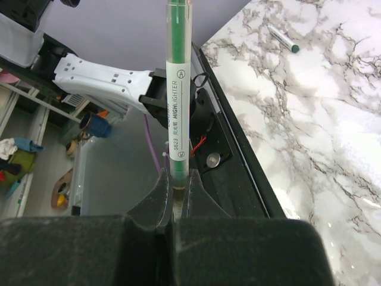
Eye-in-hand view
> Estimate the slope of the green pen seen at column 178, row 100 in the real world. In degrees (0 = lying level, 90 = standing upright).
42 degrees
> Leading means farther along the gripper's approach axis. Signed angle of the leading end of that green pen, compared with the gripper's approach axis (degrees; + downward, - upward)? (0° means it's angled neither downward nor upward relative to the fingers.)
-74
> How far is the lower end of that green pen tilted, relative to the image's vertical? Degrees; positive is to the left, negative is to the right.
0
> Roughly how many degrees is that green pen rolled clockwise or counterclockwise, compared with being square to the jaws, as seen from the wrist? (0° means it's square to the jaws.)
clockwise by 3 degrees
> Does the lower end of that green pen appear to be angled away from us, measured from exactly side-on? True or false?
true
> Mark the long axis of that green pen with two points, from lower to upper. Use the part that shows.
column 178, row 189 and column 179, row 0
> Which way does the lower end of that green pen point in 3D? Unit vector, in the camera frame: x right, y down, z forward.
[-0.03, 0.84, 0.55]
